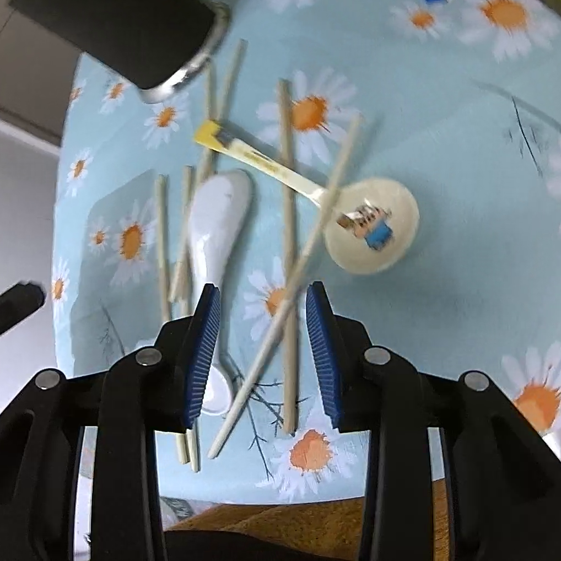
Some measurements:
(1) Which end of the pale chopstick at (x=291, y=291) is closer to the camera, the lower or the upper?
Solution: Upper
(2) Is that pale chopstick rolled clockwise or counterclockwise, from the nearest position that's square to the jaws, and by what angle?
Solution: CW by 23 degrees
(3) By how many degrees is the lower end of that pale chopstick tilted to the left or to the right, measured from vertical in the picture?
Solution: Left by 23 degrees
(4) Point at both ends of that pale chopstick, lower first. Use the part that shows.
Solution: (x=211, y=458) and (x=360, y=116)
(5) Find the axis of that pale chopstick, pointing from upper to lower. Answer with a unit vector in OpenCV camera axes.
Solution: x=-0.38, y=0.91, z=0.15
